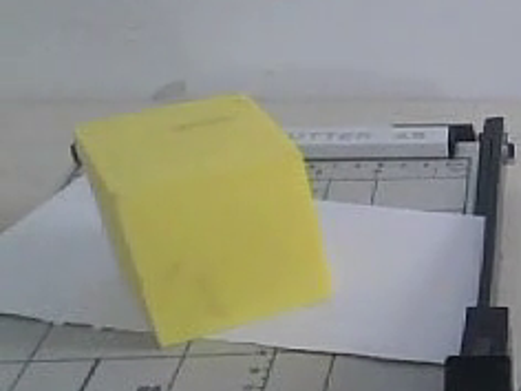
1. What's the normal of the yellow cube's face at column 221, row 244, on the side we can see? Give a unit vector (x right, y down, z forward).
[0.30, 0.39, -0.87]
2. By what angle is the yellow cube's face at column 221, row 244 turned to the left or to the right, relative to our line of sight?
To the right by 18°
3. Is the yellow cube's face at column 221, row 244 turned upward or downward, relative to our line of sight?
Downward
